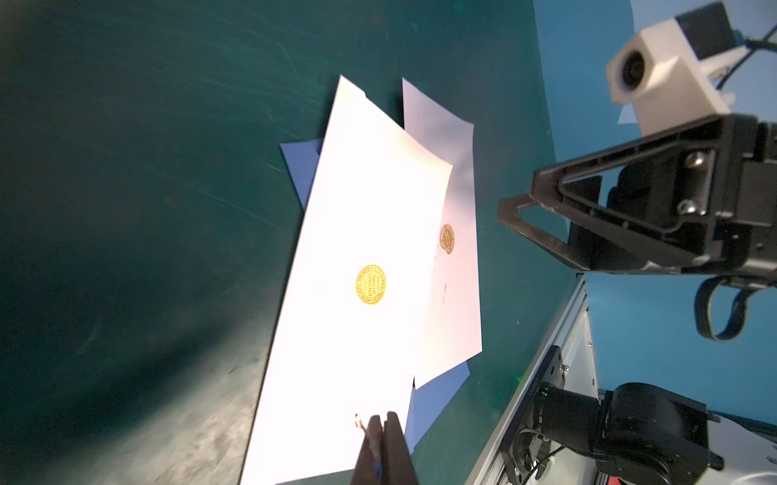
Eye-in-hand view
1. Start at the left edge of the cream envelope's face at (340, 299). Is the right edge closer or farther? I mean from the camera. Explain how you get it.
Normal (right, down, forward): (0.67, -0.06, -0.74)
Result: farther
